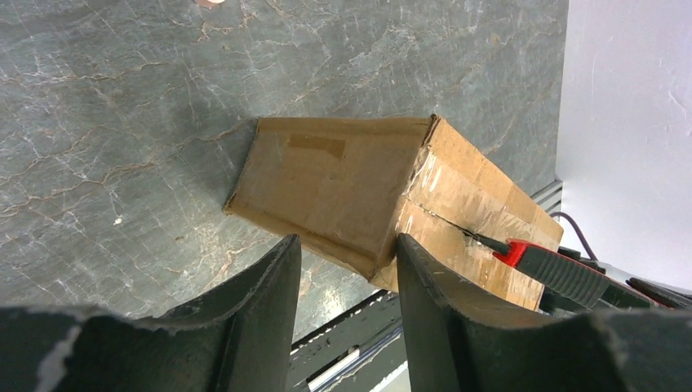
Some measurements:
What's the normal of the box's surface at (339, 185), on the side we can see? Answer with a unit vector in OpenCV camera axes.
(-0.71, -0.31, -0.64)
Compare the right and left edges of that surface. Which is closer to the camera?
right
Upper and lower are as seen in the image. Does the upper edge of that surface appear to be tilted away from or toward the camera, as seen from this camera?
away
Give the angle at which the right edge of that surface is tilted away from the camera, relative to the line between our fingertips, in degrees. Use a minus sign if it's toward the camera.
-44
